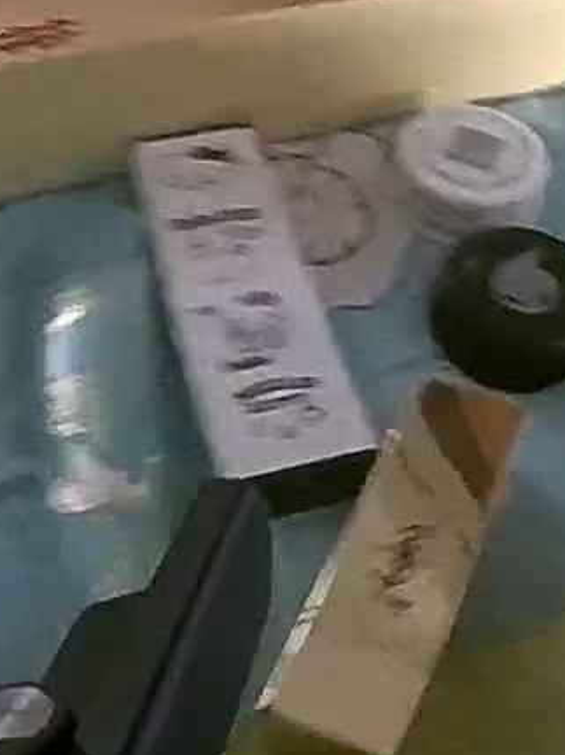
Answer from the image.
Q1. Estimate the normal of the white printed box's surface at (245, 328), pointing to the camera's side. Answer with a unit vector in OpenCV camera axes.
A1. x=0.03, y=-0.59, z=-0.81

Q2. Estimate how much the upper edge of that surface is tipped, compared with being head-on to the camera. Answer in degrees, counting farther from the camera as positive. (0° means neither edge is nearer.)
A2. 39

